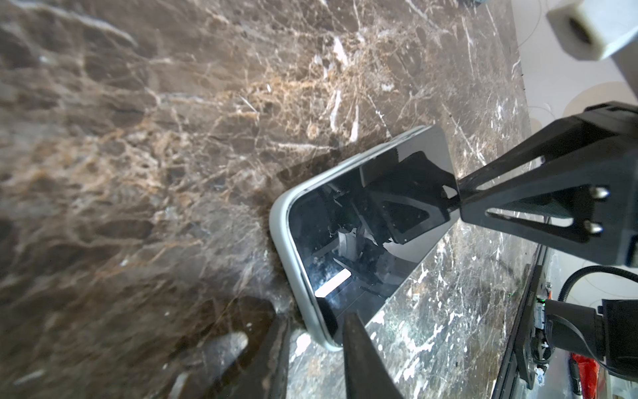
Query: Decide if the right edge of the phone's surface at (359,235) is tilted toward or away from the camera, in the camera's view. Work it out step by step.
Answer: Normal (right, down, forward): [0.60, -0.06, -0.80]
Result: away
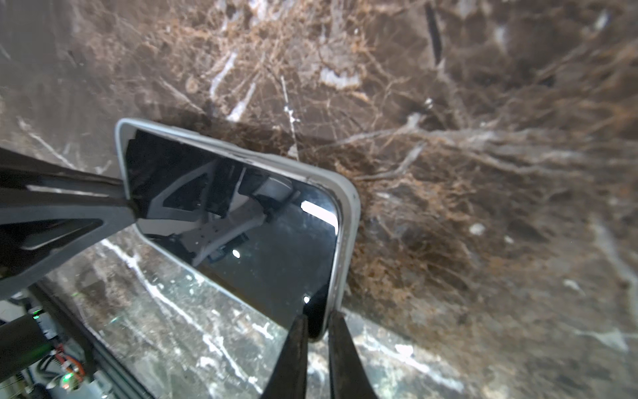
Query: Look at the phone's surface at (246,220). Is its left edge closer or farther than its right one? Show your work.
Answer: Normal (right, down, forward): [-0.43, 0.25, -0.87]
Result: farther
